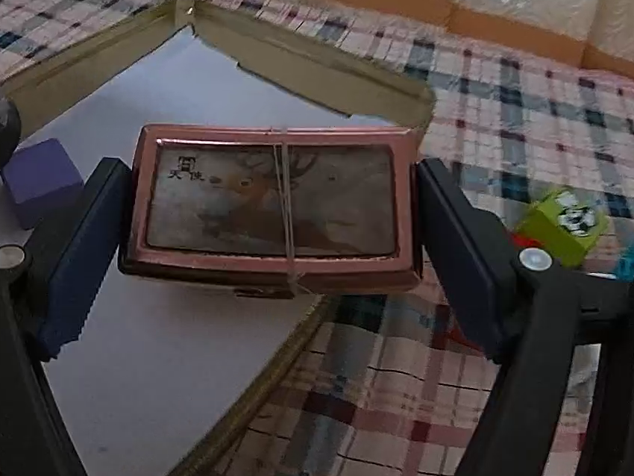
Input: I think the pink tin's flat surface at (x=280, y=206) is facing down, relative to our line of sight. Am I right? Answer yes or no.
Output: No.
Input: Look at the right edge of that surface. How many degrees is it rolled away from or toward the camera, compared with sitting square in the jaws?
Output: Toward by 5°.
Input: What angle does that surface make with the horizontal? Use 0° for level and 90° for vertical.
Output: 26°.
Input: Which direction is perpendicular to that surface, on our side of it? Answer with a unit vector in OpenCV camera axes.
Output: [0.01, -0.23, -0.97]
